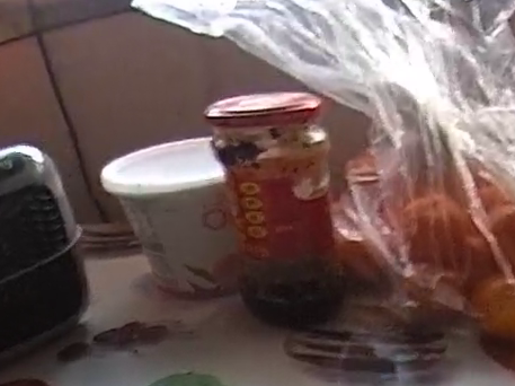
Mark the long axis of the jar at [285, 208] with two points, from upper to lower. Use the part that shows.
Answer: [268, 92] and [296, 326]
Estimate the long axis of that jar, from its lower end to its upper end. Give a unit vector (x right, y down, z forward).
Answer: [-0.10, -0.95, -0.29]
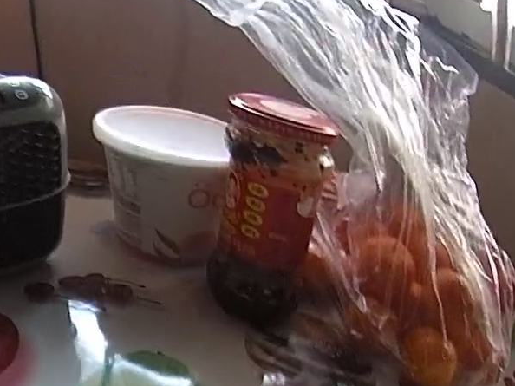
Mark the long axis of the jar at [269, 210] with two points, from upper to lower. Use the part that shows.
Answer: [289, 100] and [239, 319]
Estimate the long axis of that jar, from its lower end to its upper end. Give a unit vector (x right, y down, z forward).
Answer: [0.25, -0.90, -0.35]
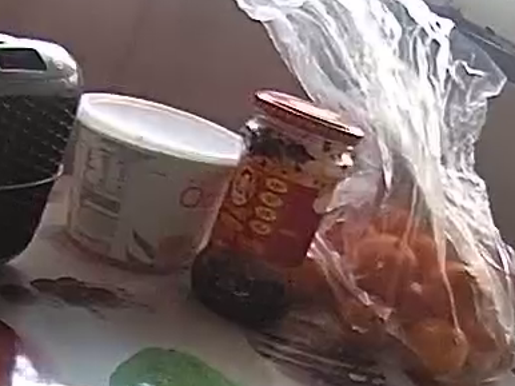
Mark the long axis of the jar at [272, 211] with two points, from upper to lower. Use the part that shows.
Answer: [314, 103] and [230, 320]
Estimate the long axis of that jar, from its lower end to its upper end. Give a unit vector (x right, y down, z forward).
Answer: [0.33, -0.90, -0.27]
